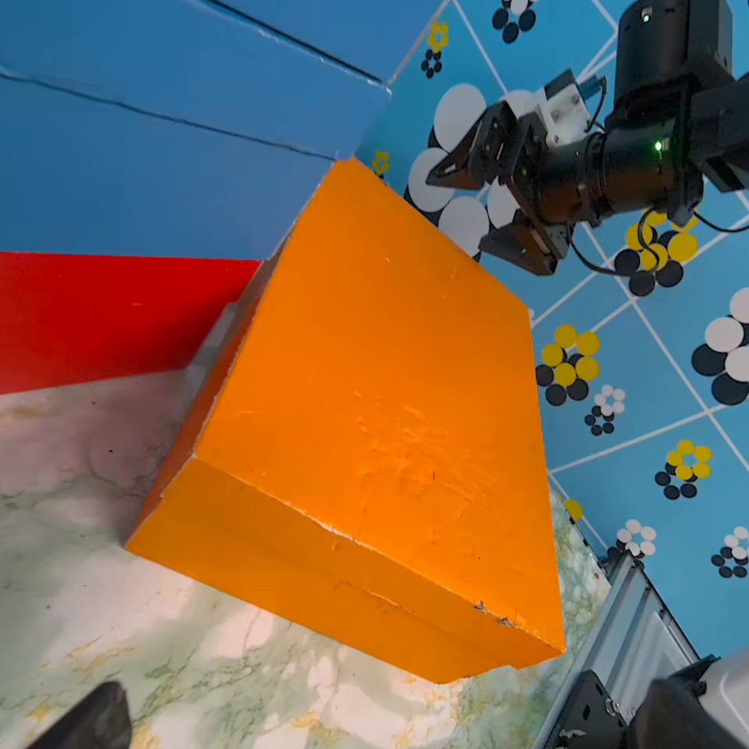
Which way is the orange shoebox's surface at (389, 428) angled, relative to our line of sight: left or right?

Right

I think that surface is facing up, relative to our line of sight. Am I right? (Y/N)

Y

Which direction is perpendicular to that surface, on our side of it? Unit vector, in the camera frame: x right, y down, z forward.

(0.60, -0.54, -0.59)

